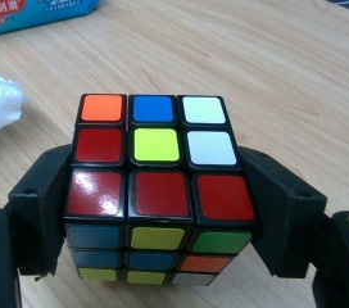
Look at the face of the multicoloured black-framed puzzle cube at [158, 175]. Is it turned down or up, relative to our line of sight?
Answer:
Up.
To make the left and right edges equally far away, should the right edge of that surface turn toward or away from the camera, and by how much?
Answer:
Turn it toward the camera by 7 degrees.
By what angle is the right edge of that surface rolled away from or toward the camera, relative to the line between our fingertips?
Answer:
0 degrees.
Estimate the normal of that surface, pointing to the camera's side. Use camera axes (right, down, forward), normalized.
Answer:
(0.15, -0.60, -0.79)
